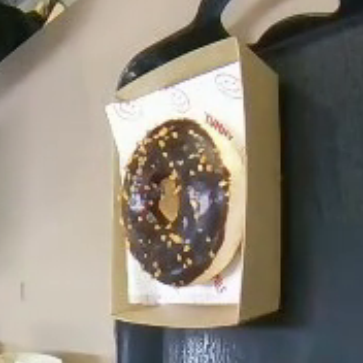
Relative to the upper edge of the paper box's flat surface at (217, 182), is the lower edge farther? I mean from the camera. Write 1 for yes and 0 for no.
0
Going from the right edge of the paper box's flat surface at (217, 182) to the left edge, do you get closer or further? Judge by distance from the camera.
Further.
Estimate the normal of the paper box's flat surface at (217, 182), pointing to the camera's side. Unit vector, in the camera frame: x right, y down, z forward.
x=-0.75, y=-0.19, z=-0.63
